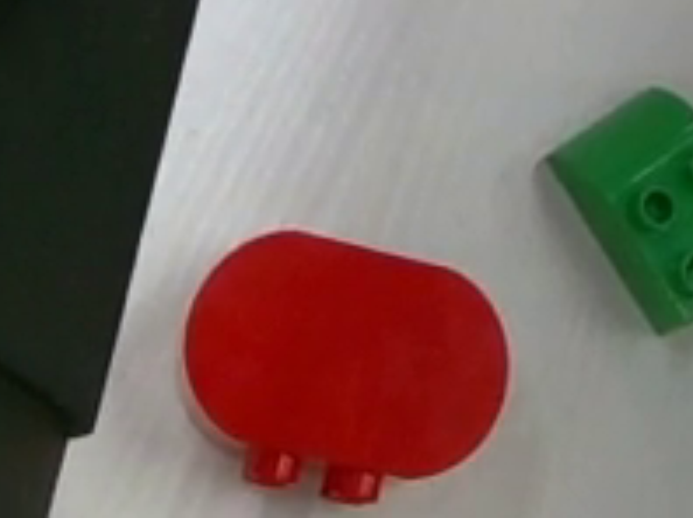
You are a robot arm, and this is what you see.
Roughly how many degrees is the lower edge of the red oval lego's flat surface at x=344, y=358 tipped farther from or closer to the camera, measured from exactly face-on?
closer by 5 degrees
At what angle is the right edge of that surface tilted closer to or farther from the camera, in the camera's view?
farther by 7 degrees
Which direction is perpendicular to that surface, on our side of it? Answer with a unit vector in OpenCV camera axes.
(0.13, -0.15, -0.98)
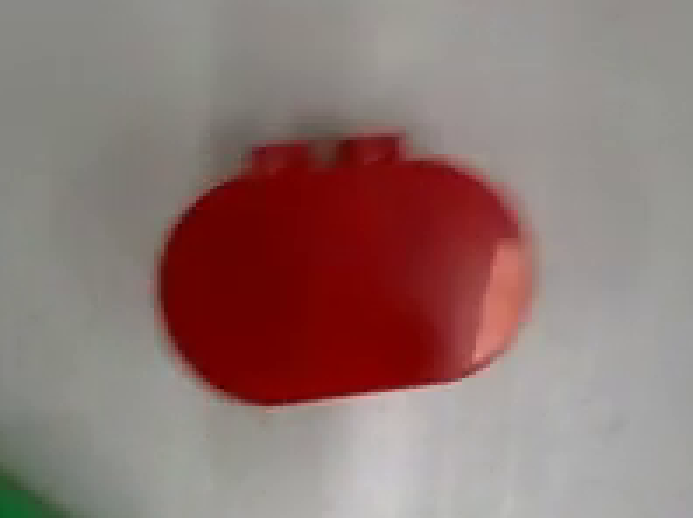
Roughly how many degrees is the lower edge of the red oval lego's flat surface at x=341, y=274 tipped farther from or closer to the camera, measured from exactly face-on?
farther by 3 degrees
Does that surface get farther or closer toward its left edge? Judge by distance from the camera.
closer
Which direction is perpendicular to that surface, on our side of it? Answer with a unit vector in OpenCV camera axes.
(0.15, 0.04, -0.99)
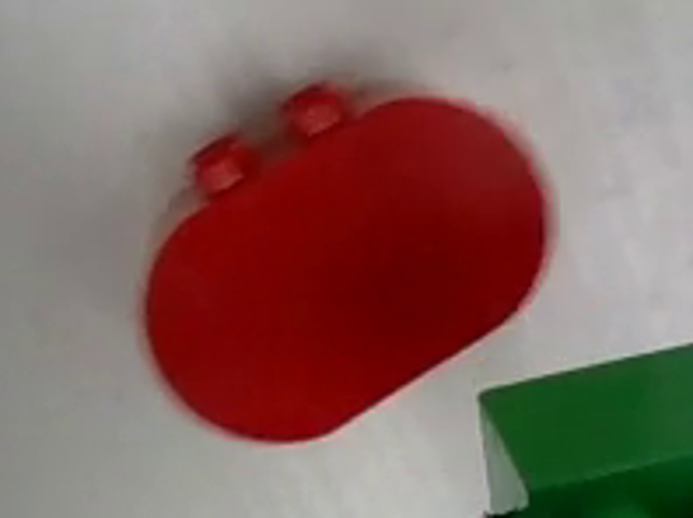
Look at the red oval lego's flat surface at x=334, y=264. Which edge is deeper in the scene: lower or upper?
lower
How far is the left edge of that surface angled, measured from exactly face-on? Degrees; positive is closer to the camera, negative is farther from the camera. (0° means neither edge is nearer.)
6
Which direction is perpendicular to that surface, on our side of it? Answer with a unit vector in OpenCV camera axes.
(0.10, 0.15, -0.98)
